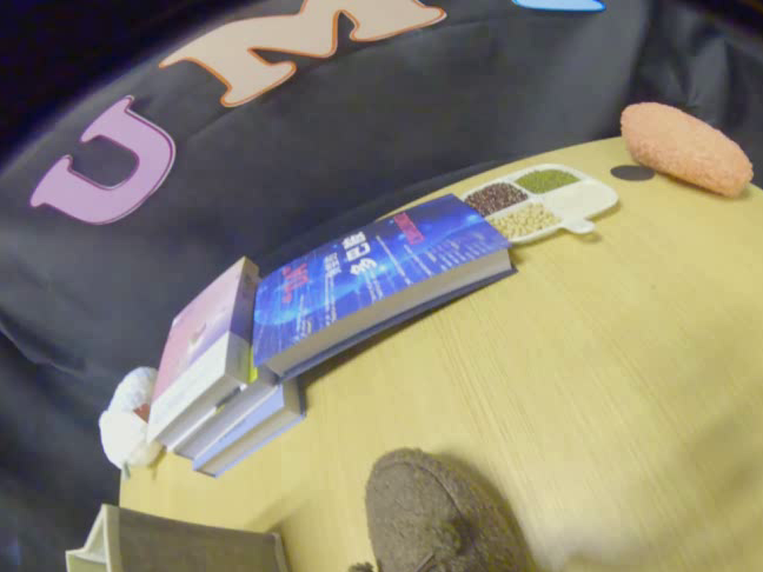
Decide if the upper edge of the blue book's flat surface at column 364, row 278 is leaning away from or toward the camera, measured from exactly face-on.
Away
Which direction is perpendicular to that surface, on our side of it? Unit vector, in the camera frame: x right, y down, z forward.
(-0.39, -0.73, -0.56)
